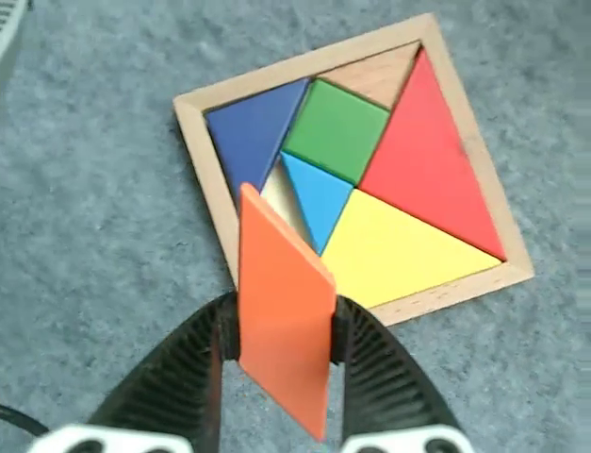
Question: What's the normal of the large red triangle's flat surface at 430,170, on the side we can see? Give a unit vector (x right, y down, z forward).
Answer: x=0.01, y=-0.09, z=-1.00

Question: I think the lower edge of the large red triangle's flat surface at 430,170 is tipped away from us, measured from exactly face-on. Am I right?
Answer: no

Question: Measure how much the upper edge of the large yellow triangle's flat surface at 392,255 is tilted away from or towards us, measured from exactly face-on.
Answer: 0 degrees

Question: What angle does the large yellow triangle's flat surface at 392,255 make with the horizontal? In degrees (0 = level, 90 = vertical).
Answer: 1 degree

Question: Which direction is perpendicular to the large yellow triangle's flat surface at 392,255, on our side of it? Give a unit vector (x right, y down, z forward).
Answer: x=0.00, y=-0.07, z=-1.00

